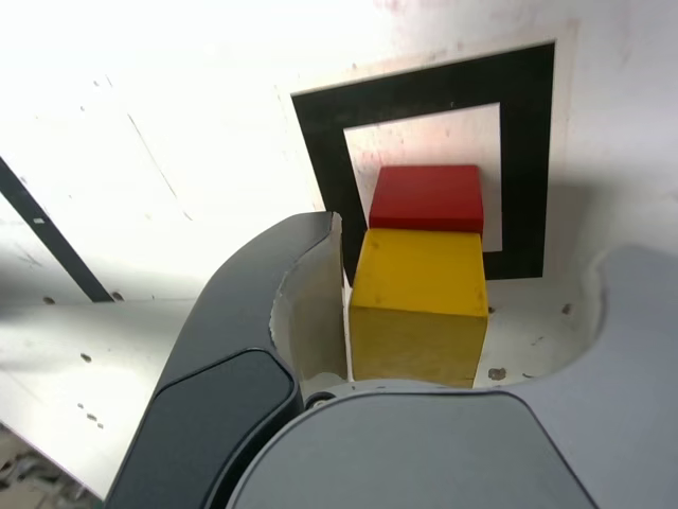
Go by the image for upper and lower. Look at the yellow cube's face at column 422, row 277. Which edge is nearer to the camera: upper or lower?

The lower edge.

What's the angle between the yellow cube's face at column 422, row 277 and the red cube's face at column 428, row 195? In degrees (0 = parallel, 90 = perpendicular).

2 degrees.

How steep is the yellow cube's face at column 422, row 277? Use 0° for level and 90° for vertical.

87 degrees.

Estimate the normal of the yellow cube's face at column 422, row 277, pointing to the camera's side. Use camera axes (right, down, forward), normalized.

[-0.10, -0.75, -0.66]

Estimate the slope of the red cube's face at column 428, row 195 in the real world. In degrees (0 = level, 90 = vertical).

88 degrees.

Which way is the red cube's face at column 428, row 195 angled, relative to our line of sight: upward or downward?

Upward.

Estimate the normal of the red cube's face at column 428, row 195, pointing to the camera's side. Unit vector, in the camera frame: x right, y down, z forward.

[-0.12, -0.76, -0.63]

